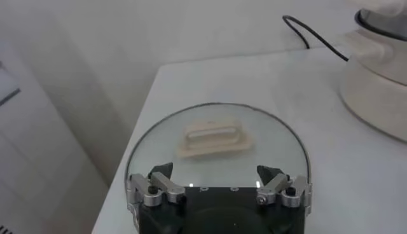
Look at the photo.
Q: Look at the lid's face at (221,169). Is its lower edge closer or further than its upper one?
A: closer
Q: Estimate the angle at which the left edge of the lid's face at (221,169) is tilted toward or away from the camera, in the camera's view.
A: away from the camera by 3 degrees
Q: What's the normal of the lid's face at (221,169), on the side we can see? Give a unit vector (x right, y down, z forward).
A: (-0.10, -0.77, -0.64)
